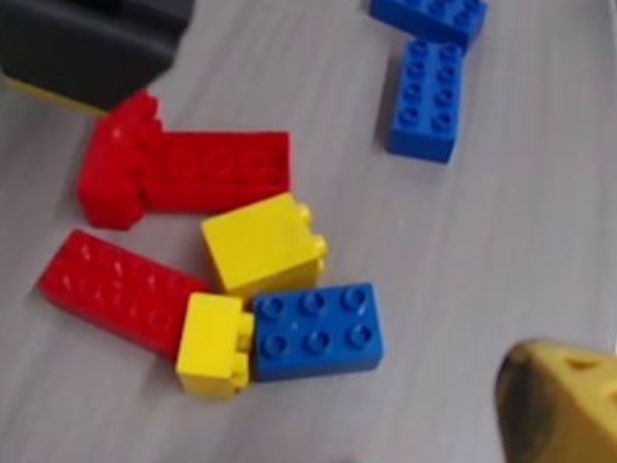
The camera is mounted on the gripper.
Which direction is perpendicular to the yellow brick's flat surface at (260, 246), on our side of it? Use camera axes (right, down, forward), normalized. (0.03, -0.48, -0.88)
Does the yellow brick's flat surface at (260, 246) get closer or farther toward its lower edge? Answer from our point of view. closer
